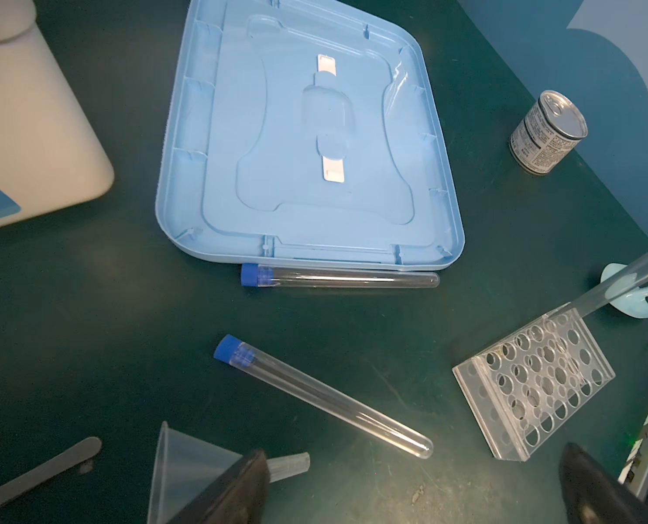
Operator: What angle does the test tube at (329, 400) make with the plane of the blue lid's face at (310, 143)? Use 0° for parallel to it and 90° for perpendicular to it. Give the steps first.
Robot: Ends: left (218, 345); right (432, 452)
Axis, right to left (right, down, forward): x=-0.87, y=-0.48, z=0.13
Other normal: x=0.11, y=-0.45, z=-0.88
Result: 0 deg
